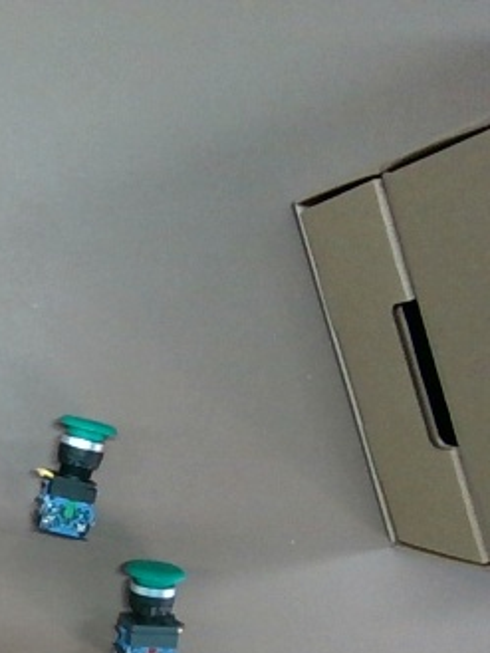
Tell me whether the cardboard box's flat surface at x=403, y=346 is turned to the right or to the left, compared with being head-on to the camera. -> Left
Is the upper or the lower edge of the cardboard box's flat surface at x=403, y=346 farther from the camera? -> Lower
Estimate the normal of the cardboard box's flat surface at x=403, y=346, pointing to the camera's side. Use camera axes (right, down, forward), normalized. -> x=-0.86, y=0.29, z=-0.42
